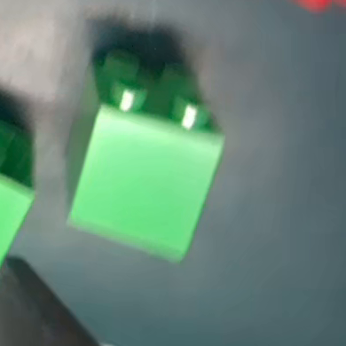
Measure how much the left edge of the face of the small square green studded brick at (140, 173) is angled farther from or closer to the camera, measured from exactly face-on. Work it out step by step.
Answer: Normal (right, down, forward): x=0.12, y=0.55, z=-0.83
Result: 6 deg closer
